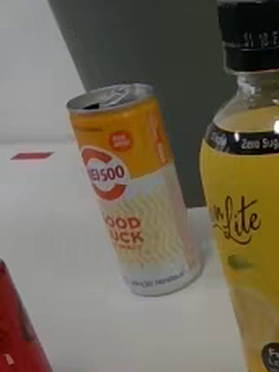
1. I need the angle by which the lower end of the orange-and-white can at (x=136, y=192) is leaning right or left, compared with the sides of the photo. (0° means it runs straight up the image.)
16° right
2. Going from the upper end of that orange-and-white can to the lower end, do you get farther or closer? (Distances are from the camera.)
farther
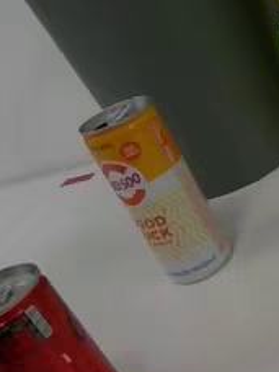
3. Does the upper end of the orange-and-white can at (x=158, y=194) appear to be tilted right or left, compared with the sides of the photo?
left
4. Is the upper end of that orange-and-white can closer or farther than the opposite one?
closer
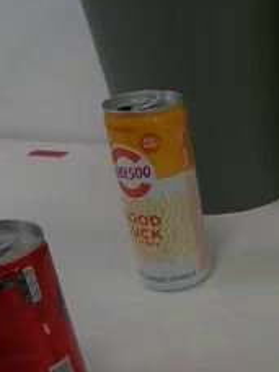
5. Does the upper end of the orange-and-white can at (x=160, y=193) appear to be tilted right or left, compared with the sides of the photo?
left
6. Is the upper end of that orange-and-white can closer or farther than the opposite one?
closer
